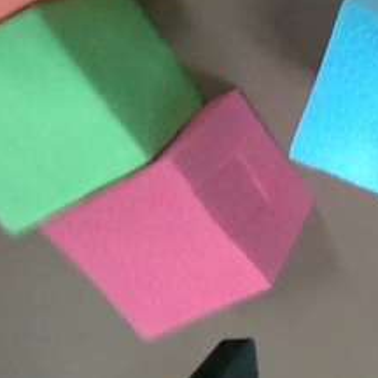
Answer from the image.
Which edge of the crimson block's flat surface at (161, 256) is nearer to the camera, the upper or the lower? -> upper
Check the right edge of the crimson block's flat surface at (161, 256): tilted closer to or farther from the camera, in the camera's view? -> closer
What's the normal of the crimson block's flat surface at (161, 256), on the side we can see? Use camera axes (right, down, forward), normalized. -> [-0.42, 0.49, -0.77]
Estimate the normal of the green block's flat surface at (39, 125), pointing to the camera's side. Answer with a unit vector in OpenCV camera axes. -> [-0.36, 0.44, -0.82]
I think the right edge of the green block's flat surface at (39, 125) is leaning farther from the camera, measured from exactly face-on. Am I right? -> nope
